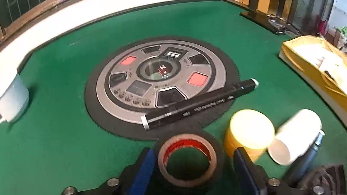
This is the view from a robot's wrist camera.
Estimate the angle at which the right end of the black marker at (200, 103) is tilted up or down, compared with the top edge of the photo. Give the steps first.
Ends: right (258, 82); left (142, 124)
Result: 20 deg up

